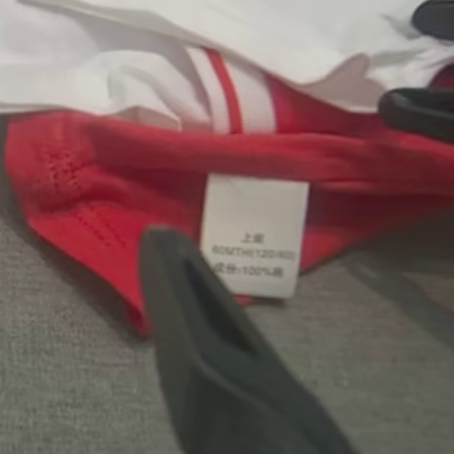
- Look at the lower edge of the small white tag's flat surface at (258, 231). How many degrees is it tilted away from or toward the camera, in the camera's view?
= away by 5 degrees
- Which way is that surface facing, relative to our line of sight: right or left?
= right
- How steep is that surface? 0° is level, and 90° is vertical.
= 44 degrees
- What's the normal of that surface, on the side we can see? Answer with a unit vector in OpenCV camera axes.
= x=0.18, y=0.09, z=-0.98
